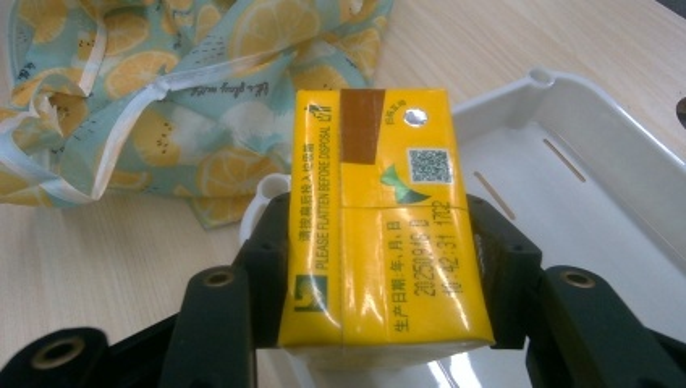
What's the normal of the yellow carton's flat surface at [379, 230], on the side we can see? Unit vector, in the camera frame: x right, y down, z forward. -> x=-0.04, y=-0.41, z=-0.91
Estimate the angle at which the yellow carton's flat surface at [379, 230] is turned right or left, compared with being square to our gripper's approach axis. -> left by 4°
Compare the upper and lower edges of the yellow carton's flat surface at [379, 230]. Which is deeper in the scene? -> upper
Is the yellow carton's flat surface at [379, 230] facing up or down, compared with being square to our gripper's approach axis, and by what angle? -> up by 42°
